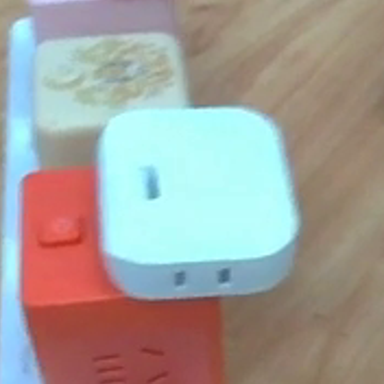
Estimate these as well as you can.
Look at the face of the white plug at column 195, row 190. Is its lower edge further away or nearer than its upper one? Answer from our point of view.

Nearer

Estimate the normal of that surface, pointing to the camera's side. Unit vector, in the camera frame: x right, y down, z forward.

[-0.04, -0.72, -0.69]

